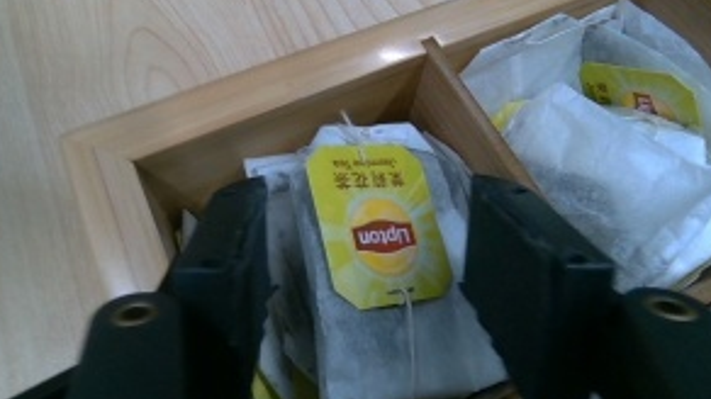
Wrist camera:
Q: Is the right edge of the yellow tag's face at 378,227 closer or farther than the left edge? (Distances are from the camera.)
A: Farther
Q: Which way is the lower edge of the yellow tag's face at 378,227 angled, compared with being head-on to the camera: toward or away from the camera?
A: Toward
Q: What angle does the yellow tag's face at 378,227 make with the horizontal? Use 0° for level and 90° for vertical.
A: 14 degrees
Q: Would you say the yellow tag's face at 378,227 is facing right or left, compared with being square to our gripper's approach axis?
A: Right
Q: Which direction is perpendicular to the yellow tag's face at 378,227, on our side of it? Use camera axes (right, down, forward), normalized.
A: (0.31, -0.36, -0.88)
